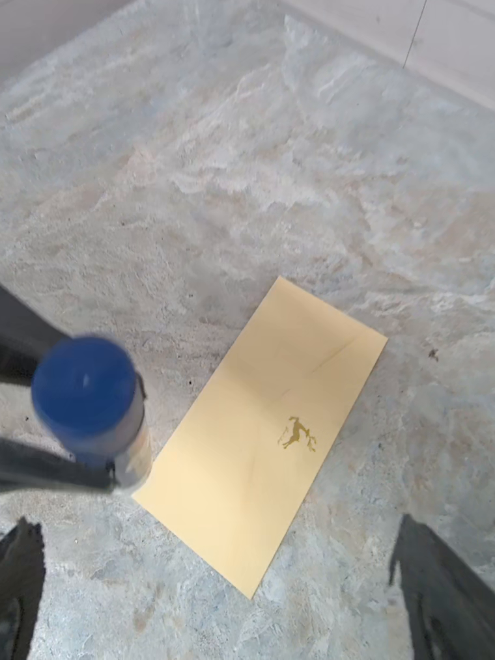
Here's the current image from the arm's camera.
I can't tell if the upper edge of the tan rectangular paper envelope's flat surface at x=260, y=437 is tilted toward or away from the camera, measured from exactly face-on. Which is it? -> away
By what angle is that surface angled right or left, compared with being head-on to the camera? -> 1° right
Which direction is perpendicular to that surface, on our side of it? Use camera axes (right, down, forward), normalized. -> x=-0.01, y=-0.42, z=-0.91
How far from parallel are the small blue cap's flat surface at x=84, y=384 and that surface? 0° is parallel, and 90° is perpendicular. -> 8°
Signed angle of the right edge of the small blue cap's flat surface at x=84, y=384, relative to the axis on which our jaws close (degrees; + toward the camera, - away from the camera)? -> -2
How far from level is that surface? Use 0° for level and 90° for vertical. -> 8°
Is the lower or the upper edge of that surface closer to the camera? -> lower
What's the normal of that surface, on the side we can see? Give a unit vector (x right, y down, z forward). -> x=0.11, y=-0.34, z=-0.93
